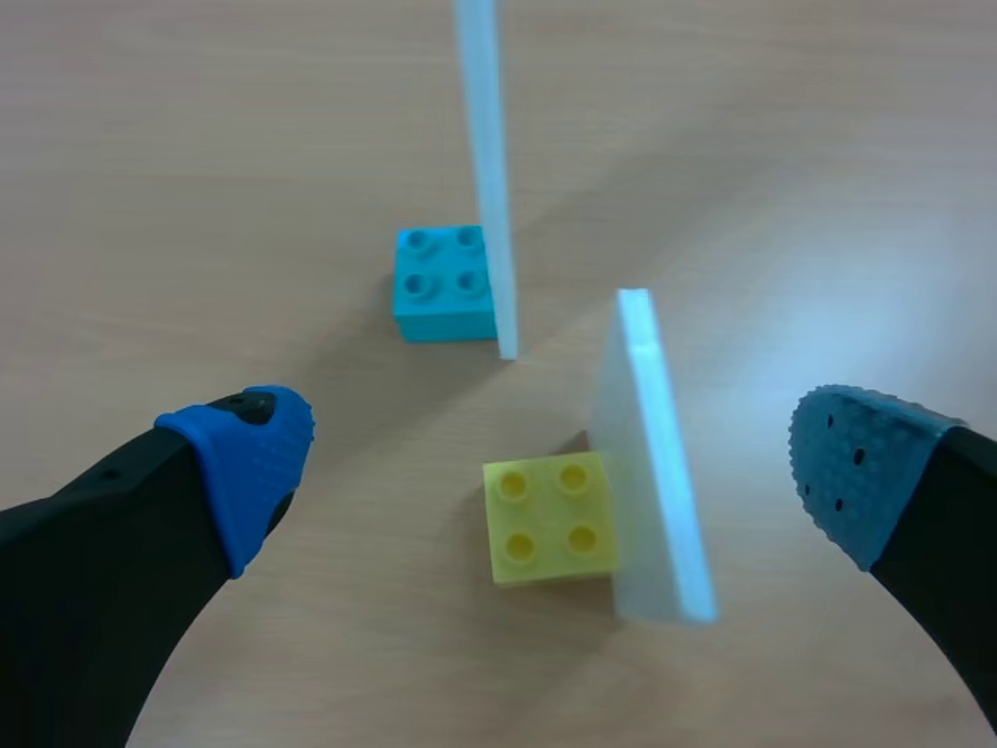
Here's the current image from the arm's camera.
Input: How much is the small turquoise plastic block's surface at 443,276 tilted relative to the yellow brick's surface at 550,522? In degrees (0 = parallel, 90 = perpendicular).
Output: 1 degree
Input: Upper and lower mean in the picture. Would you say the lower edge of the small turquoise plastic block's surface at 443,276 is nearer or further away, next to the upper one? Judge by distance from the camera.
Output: nearer
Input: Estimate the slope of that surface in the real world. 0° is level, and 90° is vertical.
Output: 2 degrees
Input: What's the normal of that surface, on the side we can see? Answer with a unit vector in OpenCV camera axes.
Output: x=-0.03, y=-0.36, z=-0.93
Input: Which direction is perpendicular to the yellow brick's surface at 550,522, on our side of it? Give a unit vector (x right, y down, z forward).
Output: x=-0.04, y=-0.35, z=-0.94
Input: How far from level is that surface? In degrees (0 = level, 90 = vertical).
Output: 2 degrees
